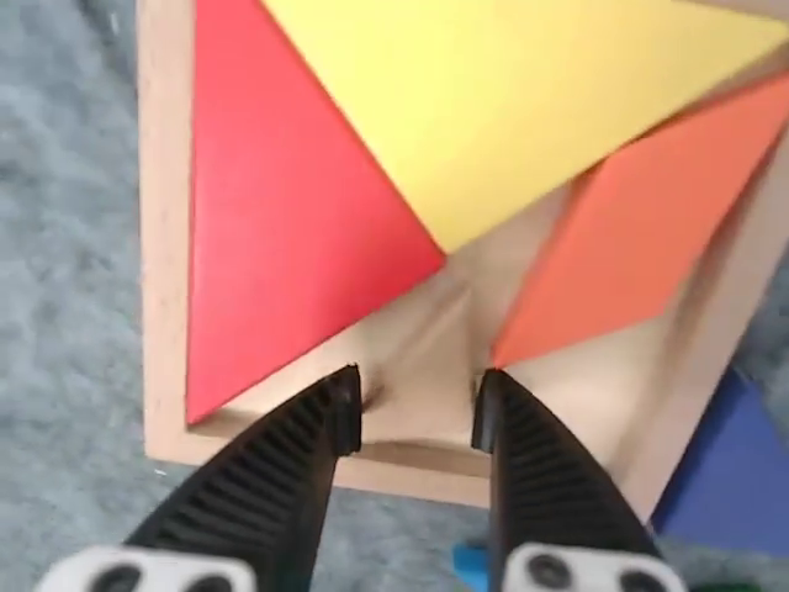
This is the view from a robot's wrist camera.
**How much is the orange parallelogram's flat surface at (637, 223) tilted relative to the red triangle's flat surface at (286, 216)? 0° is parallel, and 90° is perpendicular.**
3°

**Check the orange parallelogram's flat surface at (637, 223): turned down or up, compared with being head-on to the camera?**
down

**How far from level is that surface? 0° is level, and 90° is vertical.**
4°

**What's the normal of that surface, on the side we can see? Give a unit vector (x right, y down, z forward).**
(-0.02, 0.47, -0.88)

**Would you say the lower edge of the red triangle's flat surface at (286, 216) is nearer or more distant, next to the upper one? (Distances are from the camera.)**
more distant

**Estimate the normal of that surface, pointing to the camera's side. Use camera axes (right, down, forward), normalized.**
(-0.05, 0.44, -0.90)

